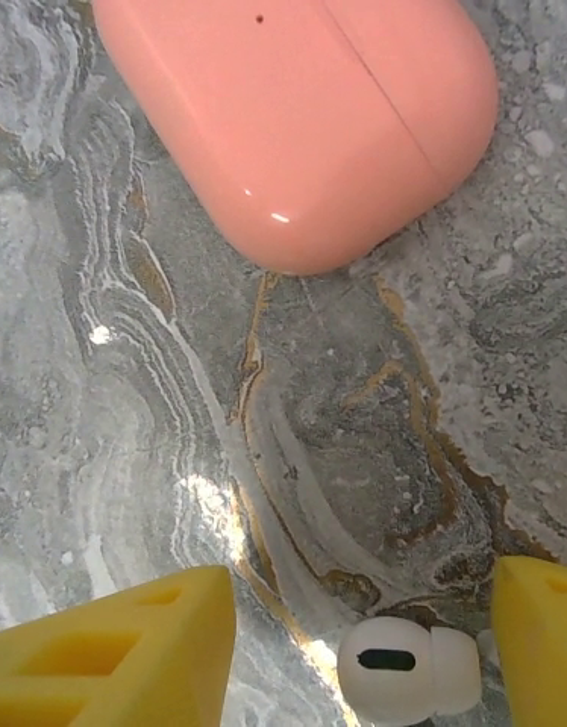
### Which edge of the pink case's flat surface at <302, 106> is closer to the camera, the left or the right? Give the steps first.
Normal (right, down, forward): x=-0.36, y=0.11, z=-0.93
Result: right

